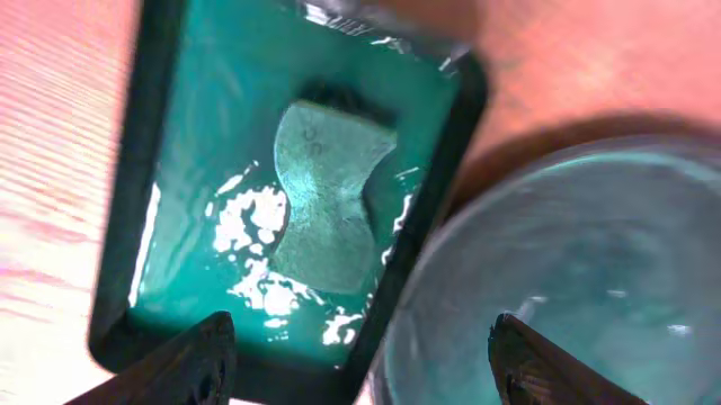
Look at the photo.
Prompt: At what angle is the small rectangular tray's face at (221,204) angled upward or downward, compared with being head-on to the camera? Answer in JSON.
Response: {"direction": "down", "degrees": 19}

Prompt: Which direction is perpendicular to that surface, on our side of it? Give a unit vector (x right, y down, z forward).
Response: (0.07, 0.31, -0.95)

